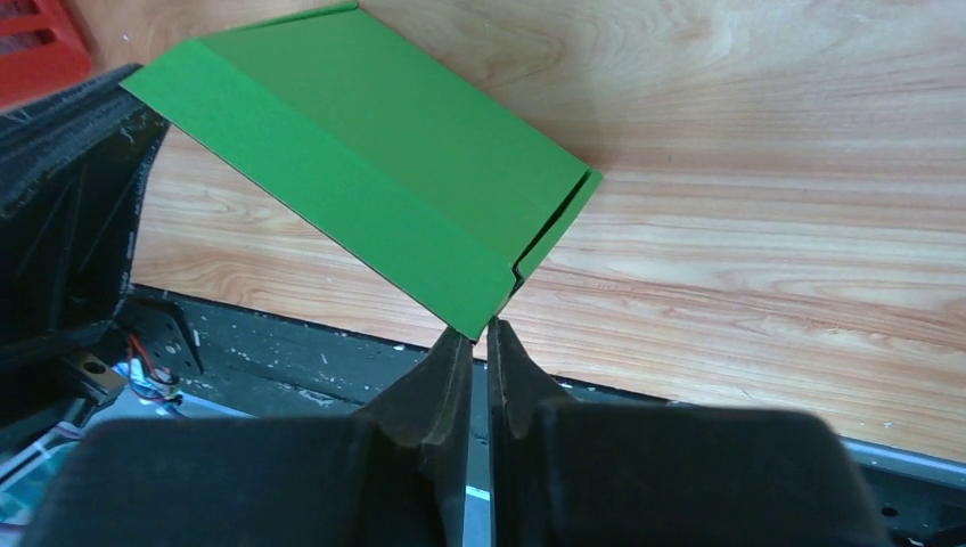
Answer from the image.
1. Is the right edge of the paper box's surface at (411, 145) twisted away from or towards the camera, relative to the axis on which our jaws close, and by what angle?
Away by 25°.
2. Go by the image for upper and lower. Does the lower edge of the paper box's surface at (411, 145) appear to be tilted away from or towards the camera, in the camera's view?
Towards.
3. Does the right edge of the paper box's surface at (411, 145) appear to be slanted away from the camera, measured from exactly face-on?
Yes.
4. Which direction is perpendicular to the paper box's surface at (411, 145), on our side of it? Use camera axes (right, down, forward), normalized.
[0.41, -0.63, -0.66]
